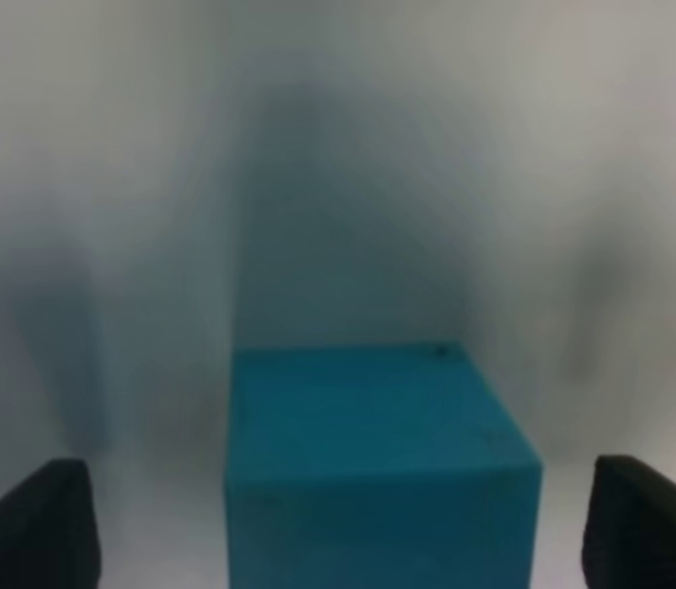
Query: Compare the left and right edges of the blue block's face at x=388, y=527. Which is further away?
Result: the right edge
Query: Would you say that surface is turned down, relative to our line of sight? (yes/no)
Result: yes
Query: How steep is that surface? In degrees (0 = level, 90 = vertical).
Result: 5°
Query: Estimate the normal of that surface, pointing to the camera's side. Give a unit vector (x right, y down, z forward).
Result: (0.15, 0.23, -0.96)
